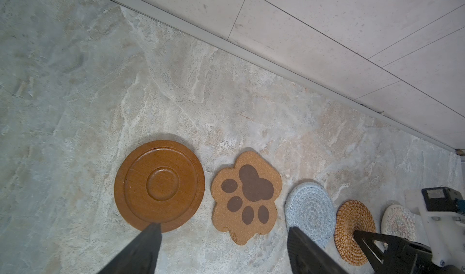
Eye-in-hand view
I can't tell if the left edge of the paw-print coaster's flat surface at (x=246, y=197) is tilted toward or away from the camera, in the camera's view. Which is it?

Toward

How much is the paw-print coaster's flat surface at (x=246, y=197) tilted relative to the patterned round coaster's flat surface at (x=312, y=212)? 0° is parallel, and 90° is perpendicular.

1°

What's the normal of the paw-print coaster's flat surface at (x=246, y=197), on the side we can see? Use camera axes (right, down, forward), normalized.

x=0.34, y=-0.15, z=-0.93

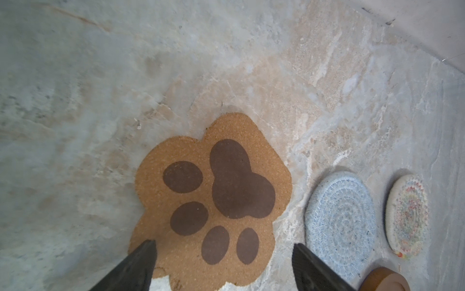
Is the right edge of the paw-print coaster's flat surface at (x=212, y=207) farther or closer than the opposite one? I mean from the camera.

Farther

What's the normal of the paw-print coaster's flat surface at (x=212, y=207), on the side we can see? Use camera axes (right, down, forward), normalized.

x=0.39, y=-0.05, z=-0.92

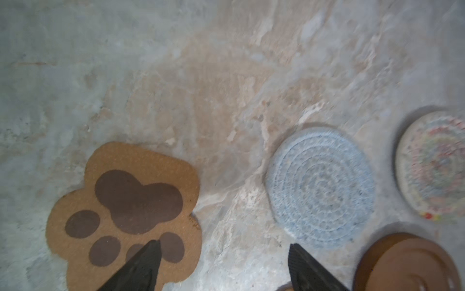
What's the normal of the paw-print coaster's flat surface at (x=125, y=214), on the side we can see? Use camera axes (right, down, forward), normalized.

x=0.17, y=-0.06, z=-0.98

